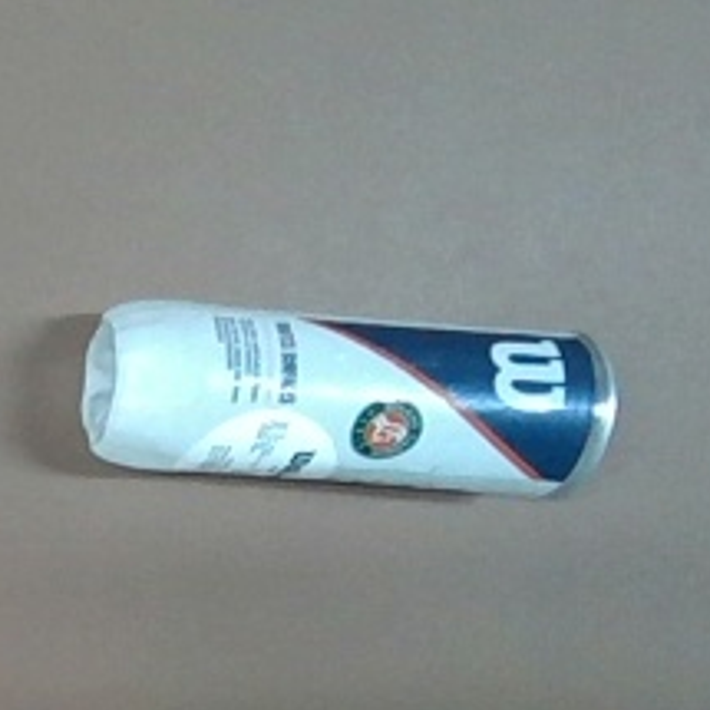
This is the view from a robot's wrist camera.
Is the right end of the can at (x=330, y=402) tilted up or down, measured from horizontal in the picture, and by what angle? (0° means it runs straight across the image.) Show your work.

Ends: right (x=613, y=425); left (x=84, y=381)
Result: 5 degrees down

